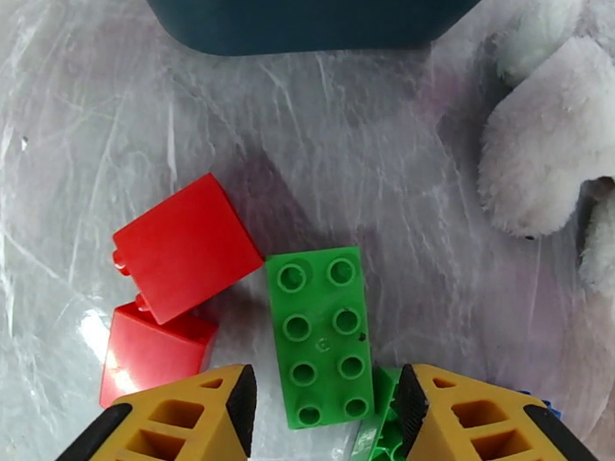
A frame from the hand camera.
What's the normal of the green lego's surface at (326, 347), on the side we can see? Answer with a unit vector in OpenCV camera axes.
(0.08, -0.06, -0.99)
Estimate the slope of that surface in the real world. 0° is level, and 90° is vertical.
1 degree
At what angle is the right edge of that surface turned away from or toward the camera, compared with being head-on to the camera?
away by 8 degrees
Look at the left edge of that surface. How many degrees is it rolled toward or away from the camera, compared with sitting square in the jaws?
toward by 8 degrees
